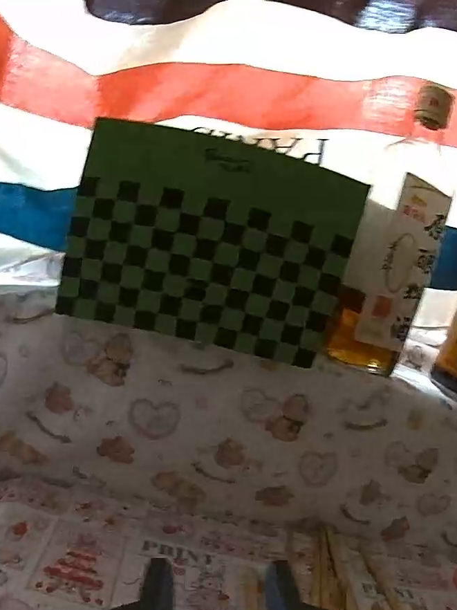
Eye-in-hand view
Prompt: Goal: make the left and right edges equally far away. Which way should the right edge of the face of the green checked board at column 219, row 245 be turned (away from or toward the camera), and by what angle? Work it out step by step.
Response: Normal (right, down, forward): x=0.06, y=0.20, z=-0.98
Result: Turn it toward the camera by 2 degrees

